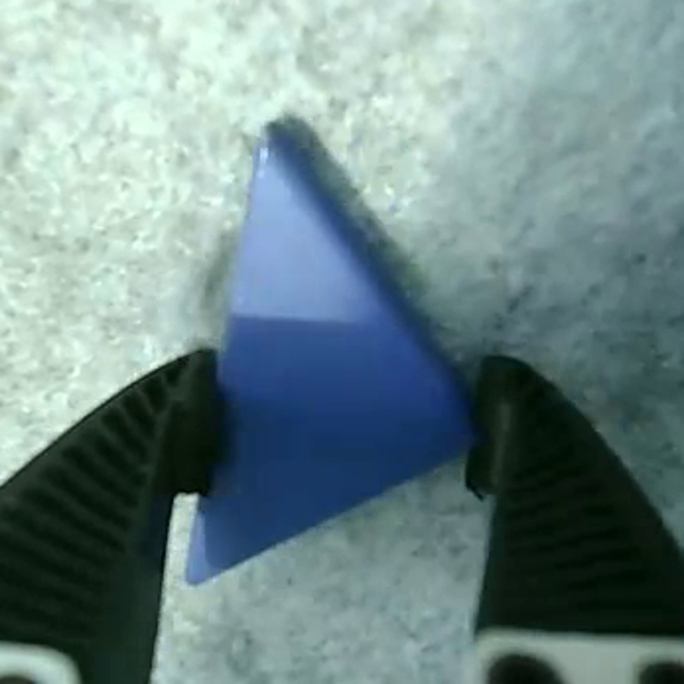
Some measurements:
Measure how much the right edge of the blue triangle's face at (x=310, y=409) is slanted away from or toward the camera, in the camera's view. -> Toward the camera by 5°
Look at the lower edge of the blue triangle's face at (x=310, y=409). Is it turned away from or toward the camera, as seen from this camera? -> Away from the camera
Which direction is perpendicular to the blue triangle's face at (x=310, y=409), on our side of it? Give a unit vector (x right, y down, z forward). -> [-0.05, 0.47, -0.88]
